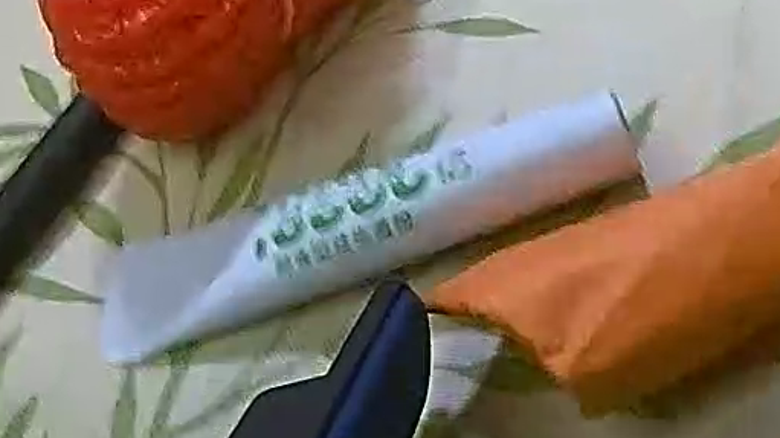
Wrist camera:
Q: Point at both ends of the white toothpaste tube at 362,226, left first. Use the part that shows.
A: 91,323 and 635,124
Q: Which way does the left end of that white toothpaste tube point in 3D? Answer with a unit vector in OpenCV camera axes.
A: (-0.88, 0.33, 0.35)
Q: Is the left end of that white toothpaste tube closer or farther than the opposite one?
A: farther
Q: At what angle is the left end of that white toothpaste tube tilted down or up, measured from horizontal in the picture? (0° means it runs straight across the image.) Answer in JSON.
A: {"direction": "down", "degrees": 20}
